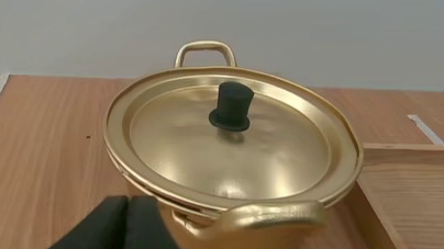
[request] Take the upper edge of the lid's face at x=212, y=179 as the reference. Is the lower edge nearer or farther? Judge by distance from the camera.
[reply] Nearer.
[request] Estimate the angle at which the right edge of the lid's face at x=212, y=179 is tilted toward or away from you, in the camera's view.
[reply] Away by 10 deg.
